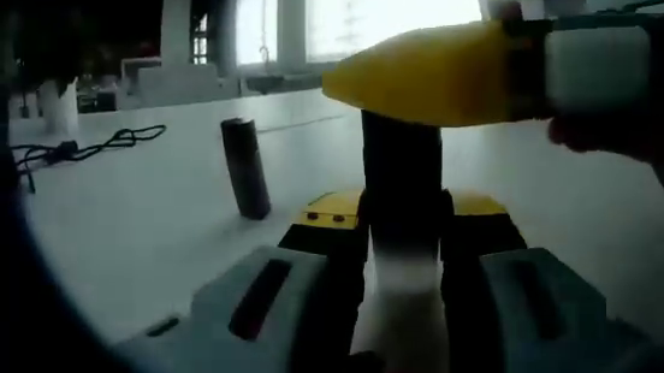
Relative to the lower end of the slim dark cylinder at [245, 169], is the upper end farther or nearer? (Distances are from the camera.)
Nearer.

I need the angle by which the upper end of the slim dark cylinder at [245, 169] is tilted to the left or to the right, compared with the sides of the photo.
11 deg to the left.

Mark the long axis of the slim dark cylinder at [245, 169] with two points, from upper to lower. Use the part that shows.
[237, 118] and [257, 220]

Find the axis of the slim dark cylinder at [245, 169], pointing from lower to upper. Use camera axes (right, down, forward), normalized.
(-0.01, -0.81, -0.59)

